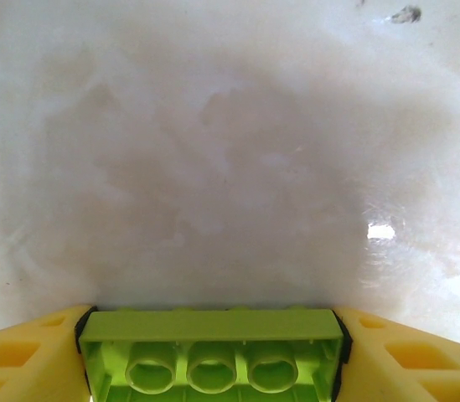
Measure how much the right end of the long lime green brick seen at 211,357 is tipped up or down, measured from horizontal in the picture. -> Up by 1°.
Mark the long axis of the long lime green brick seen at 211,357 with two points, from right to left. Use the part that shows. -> 346,354 and 76,358
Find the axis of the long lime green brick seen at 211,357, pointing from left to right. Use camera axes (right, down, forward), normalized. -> x=1.00, y=-0.02, z=0.05
